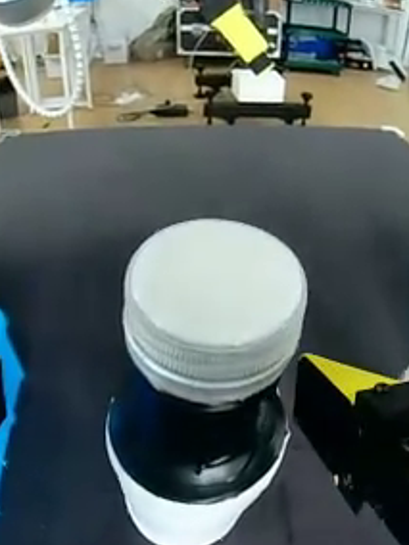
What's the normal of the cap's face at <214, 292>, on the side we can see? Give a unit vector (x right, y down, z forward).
(0.03, -0.67, -0.74)
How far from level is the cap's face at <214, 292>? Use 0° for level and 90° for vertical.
5°
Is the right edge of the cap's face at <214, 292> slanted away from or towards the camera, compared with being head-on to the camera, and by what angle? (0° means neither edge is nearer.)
3° away from the camera
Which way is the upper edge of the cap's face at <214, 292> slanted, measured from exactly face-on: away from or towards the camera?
away from the camera
